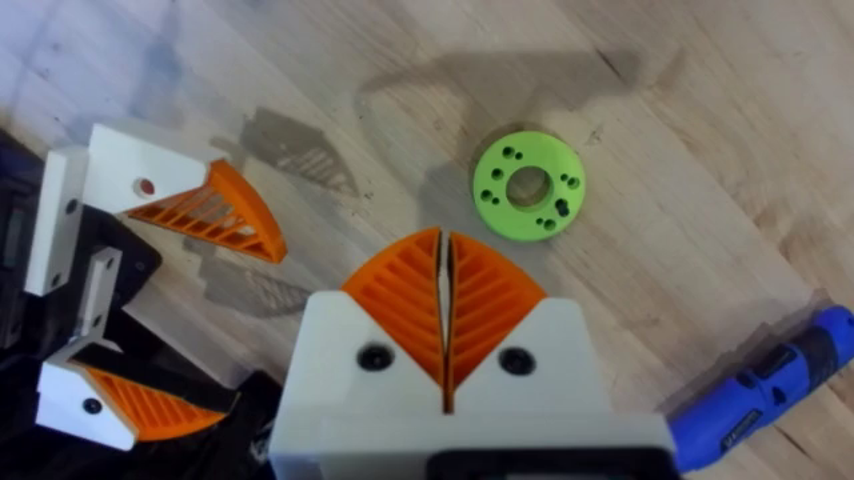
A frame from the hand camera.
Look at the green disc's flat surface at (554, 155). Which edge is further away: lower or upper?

lower

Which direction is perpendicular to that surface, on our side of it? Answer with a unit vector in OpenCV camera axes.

x=-0.05, y=0.31, z=-0.95

